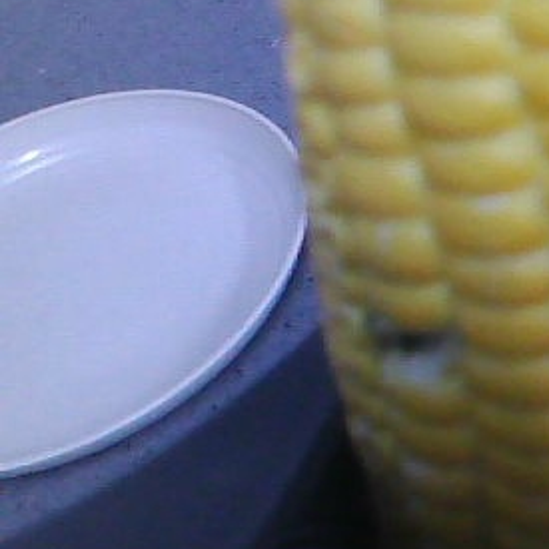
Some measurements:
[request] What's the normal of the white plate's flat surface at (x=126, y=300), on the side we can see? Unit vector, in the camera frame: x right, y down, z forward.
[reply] x=-0.25, y=-0.65, z=-0.72
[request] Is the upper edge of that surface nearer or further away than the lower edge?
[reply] Further away
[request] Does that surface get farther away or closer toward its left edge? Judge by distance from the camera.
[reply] Farther away
